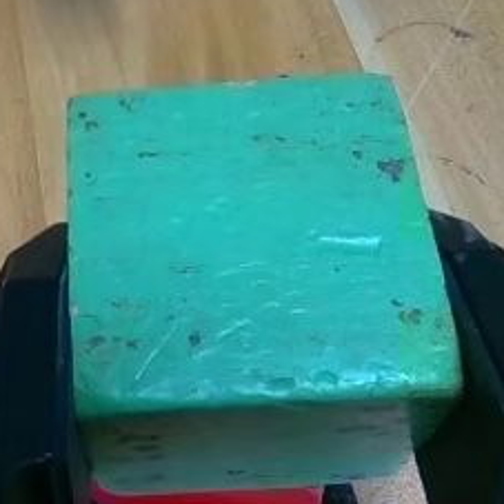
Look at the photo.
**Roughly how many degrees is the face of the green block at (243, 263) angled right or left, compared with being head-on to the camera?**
2° right

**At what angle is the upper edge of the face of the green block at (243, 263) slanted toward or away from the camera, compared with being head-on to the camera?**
27° away

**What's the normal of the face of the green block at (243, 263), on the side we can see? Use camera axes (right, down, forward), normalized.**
[0.03, -0.46, -0.89]

